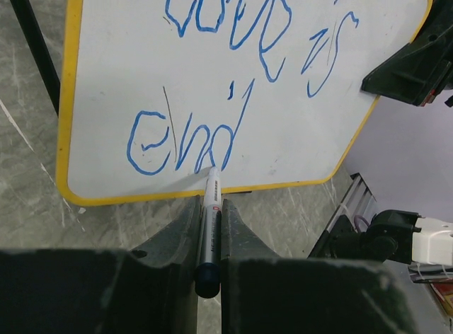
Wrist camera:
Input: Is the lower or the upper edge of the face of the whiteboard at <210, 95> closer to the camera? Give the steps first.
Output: Normal (right, down, forward): x=0.54, y=0.53, z=-0.66
Result: the upper edge
